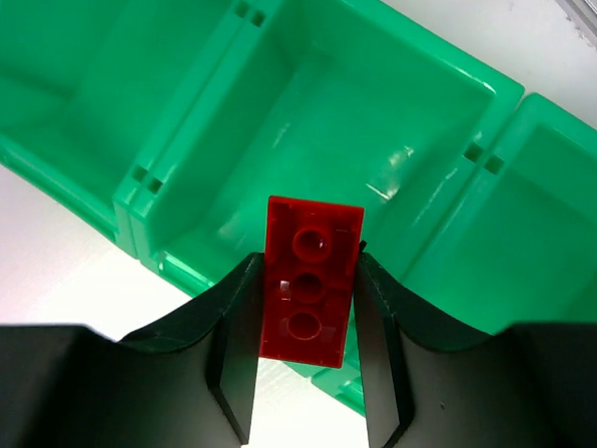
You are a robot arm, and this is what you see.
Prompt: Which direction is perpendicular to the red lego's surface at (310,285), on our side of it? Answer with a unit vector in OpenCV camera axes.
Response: [-0.07, 0.22, -0.97]

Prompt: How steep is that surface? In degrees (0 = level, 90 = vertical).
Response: 8°.

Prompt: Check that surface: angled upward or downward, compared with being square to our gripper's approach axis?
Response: Up.

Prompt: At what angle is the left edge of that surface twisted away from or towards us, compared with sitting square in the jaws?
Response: Away by 2°.

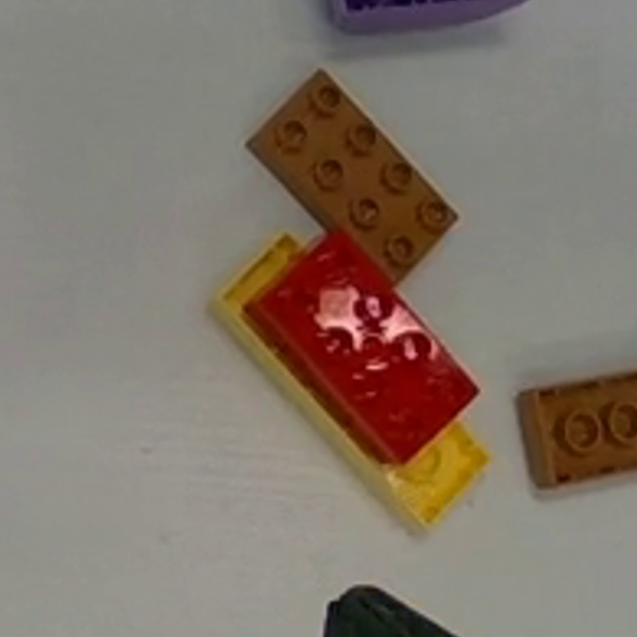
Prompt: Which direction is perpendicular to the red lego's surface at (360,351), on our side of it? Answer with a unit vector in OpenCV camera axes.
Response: [0.29, -0.08, -0.95]

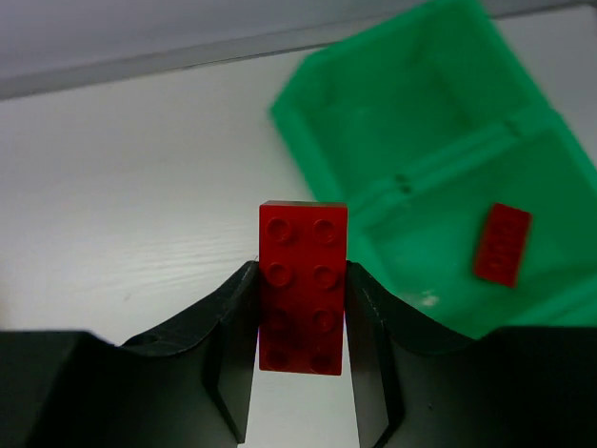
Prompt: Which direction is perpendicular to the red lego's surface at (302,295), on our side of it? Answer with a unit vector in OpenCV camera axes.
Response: [-0.11, 0.09, -0.99]

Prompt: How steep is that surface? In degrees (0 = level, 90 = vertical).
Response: 17°.

